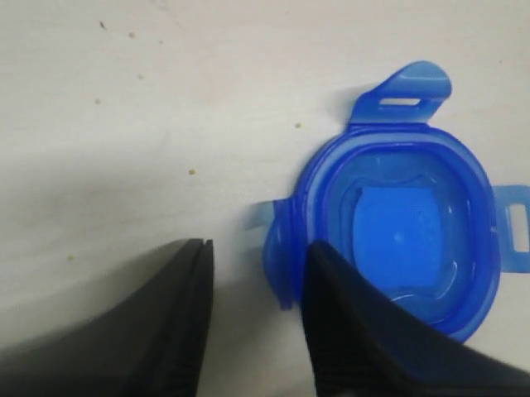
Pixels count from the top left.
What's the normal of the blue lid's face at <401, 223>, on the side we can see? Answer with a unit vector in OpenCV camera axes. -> [0.32, -0.04, -0.95]
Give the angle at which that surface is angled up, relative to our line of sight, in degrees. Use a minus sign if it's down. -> 0
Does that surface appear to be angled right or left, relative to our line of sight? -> Right
